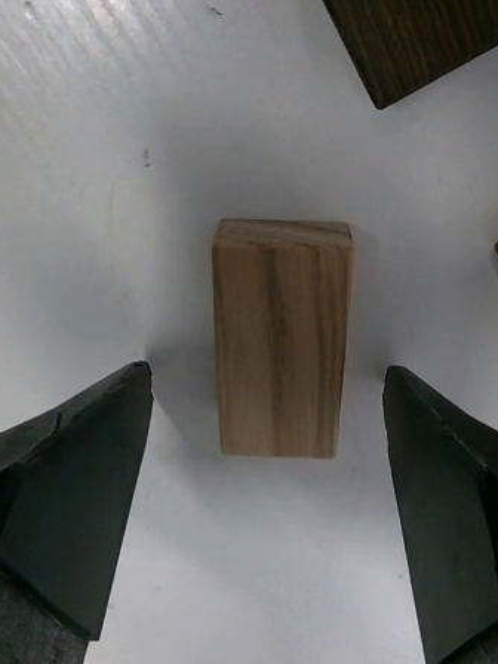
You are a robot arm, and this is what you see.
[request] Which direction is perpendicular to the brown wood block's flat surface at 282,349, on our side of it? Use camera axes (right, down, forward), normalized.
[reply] [-0.07, 0.51, -0.86]
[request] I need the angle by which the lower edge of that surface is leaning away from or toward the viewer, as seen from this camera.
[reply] 32° away.
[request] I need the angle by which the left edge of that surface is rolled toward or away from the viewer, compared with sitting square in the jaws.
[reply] 0°.
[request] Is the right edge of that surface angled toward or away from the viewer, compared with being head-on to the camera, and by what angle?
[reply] 1° toward.
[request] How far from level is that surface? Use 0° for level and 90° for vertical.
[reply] 2°.
